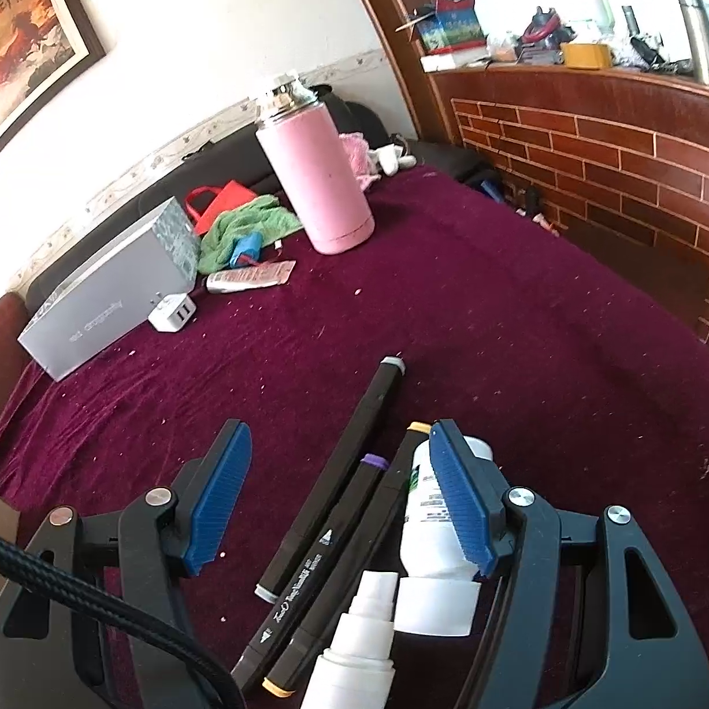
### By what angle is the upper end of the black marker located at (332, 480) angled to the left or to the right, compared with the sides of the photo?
Right by 29 deg.

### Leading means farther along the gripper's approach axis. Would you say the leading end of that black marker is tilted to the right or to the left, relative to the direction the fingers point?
Right.

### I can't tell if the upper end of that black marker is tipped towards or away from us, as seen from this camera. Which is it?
Away.

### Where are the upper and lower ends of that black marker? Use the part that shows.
(395, 356) and (263, 599)

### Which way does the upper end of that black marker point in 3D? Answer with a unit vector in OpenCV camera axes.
(0.42, -0.74, 0.52)

